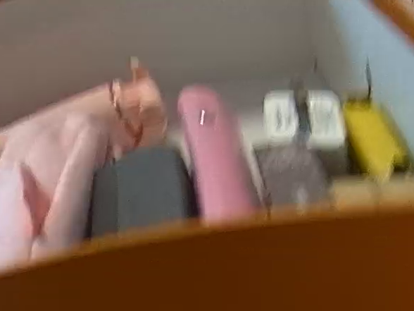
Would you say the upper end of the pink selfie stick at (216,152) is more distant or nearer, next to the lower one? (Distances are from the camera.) more distant
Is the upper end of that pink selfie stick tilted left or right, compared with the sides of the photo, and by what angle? 14° left
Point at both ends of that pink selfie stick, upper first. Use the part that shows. (197,85) and (231,220)
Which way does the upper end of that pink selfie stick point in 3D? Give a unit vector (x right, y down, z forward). x=-0.11, y=-0.67, z=0.73
